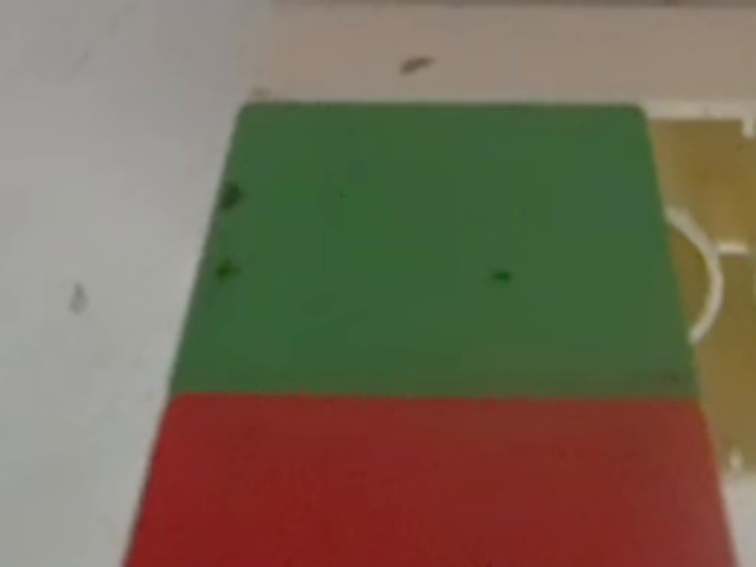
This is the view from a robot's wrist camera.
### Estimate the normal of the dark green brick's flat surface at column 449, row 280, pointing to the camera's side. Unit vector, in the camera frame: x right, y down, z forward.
[0.00, -0.87, -0.50]

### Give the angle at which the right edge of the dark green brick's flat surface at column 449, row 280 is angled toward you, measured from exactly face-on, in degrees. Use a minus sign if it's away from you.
-2

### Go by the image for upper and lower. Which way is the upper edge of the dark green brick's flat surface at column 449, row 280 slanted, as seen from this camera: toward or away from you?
Away.

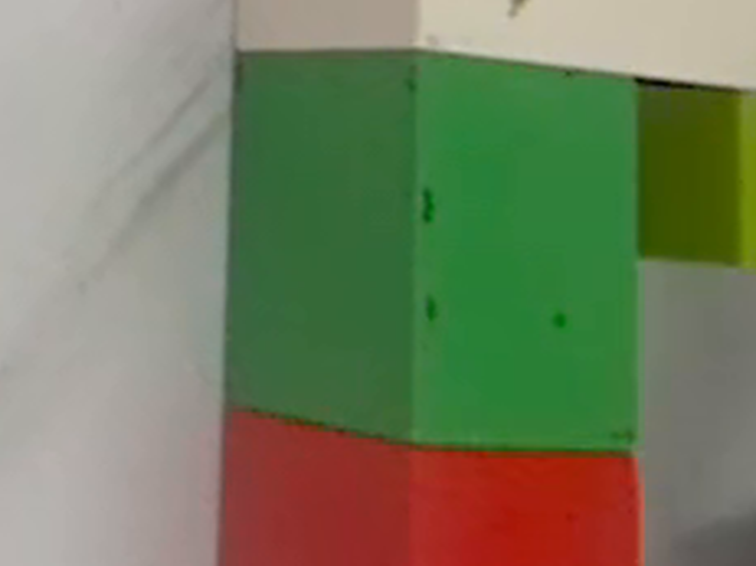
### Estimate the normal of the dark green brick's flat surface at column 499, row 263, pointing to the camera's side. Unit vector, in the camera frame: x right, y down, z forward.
[0.61, 0.04, -0.79]

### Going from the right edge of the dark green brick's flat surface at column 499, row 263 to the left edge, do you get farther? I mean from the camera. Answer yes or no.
No.

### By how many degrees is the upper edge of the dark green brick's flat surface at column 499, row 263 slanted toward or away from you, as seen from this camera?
Toward by 2 degrees.

